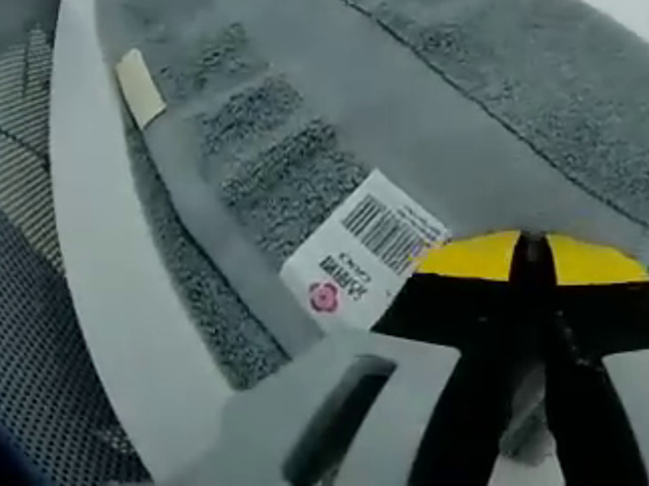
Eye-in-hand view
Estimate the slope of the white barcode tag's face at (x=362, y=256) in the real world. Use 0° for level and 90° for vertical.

2 degrees

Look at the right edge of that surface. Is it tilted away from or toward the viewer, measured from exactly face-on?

toward

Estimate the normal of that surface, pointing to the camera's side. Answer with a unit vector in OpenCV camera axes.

x=-0.25, y=-0.24, z=-0.94

